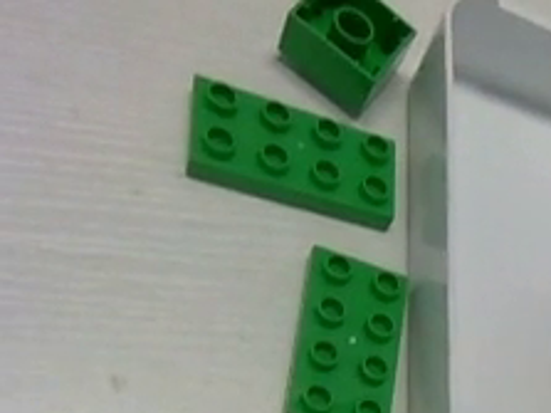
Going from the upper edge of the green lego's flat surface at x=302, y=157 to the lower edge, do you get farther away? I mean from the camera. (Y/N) N
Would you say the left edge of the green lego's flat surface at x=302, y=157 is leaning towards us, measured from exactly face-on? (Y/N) Y
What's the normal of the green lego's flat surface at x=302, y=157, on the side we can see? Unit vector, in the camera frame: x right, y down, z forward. (0.21, -0.48, -0.85)
